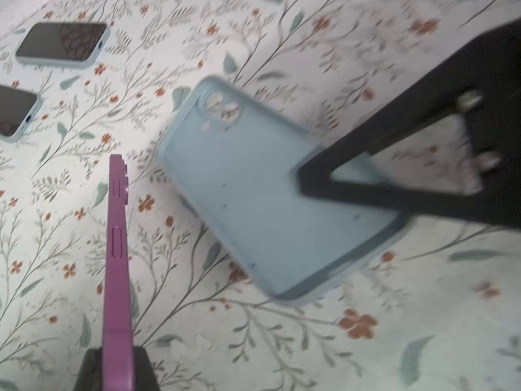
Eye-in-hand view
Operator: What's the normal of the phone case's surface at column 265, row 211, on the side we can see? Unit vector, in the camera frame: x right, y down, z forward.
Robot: (0.02, -0.34, -0.94)
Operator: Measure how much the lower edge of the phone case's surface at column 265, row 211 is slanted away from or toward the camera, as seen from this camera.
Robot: Toward the camera by 17 degrees
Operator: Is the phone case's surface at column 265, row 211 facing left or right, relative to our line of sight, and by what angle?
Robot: Right by 2 degrees
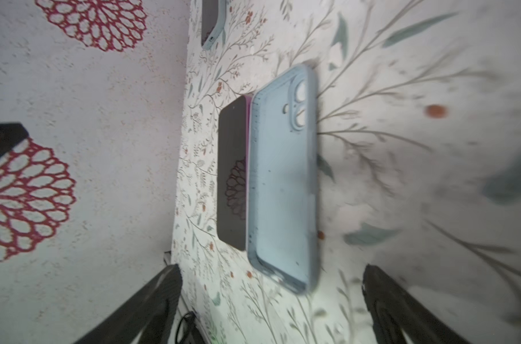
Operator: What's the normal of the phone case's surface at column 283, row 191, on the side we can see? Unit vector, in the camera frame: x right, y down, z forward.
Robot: (-0.81, -0.05, -0.58)
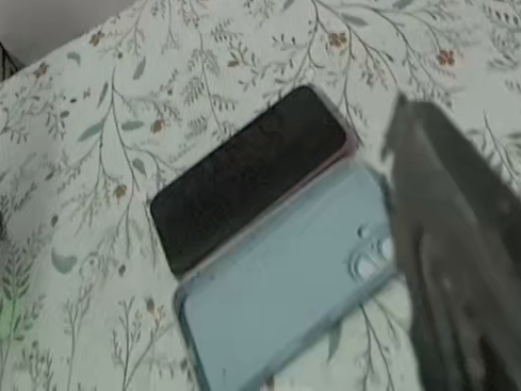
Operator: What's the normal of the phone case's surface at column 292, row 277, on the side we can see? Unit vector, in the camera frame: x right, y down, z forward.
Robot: (-0.36, -0.60, -0.72)
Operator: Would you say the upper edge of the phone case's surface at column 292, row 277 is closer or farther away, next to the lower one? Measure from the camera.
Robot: Farther away
